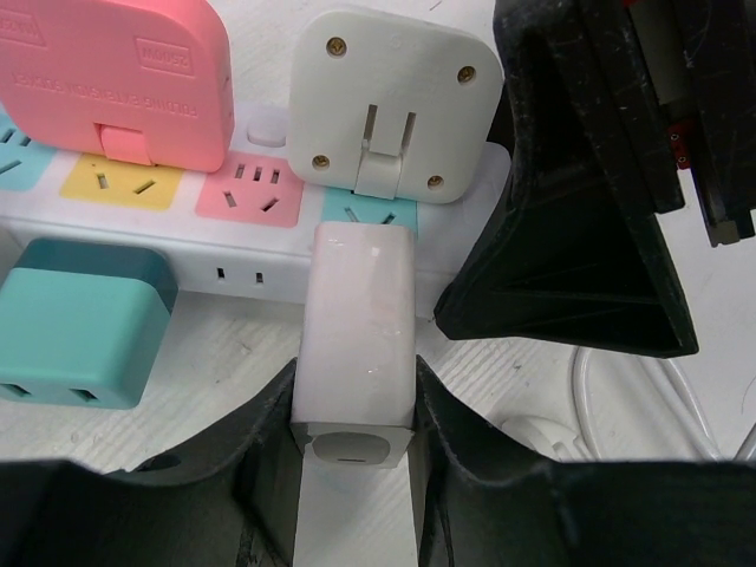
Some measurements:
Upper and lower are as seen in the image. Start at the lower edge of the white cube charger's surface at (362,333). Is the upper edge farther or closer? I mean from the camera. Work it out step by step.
Normal (right, down, forward): [0.04, -0.46, -0.88]
Result: farther
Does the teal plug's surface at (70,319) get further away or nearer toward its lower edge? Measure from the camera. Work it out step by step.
Normal (right, down, forward): [0.18, -0.50, -0.85]
Result: nearer
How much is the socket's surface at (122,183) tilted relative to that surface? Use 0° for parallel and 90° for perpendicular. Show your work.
Normal (right, down, forward): [0.20, -0.42, -0.88]
Other normal: [0.18, -0.50, -0.85]
Result: 5°
